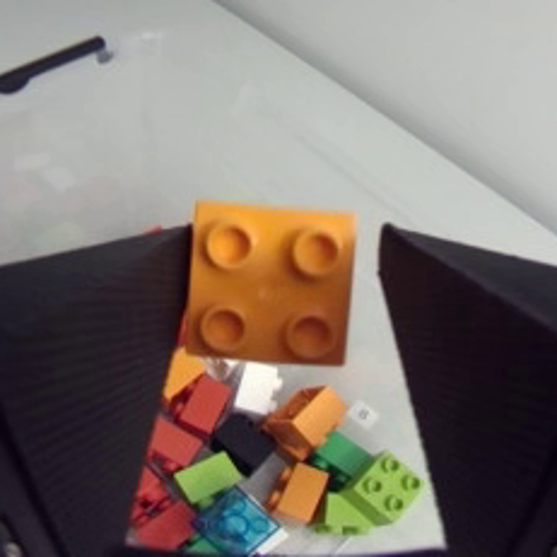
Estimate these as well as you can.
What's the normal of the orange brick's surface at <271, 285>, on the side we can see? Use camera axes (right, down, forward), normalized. (-0.02, 0.18, -0.98)
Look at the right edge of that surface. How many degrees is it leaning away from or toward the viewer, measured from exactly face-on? Toward the viewer by 2 degrees.
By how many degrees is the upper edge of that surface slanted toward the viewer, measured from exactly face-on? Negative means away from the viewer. 11
